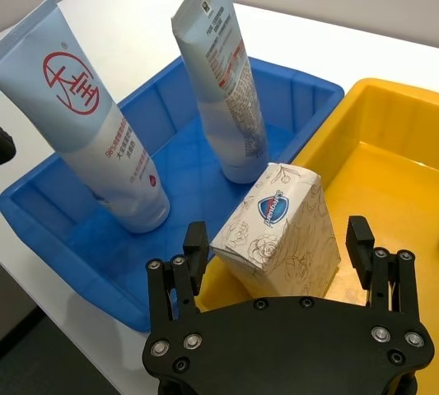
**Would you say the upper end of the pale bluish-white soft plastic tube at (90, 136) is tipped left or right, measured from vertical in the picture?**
left

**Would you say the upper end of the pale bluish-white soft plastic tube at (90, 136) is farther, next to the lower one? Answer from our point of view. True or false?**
false

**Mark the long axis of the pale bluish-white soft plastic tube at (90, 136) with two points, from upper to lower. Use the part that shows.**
(3, 12) and (155, 228)

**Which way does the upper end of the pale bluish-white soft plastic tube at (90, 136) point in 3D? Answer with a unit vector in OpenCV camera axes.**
x=-0.22, y=-0.61, z=-0.76

